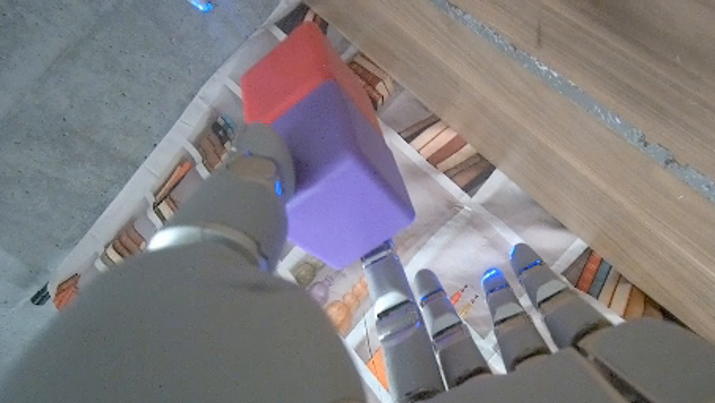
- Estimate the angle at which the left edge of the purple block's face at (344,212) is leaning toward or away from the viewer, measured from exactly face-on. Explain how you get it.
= Normal (right, down, forward): [0.13, 0.64, -0.76]
Result: toward the viewer by 9 deg
